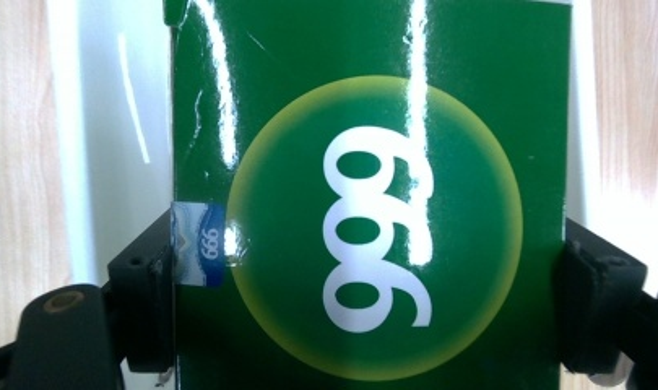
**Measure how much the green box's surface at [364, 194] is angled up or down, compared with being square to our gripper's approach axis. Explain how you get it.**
Normal (right, down, forward): x=0.04, y=0.07, z=-1.00
Fingers: x=-0.01, y=-0.31, z=0.95
Result: 14 deg up

